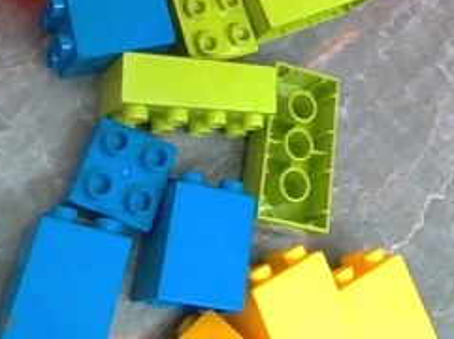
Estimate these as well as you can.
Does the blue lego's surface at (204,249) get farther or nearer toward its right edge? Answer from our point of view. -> Farther
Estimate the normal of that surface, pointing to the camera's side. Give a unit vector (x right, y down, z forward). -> [0.39, -0.14, -0.91]
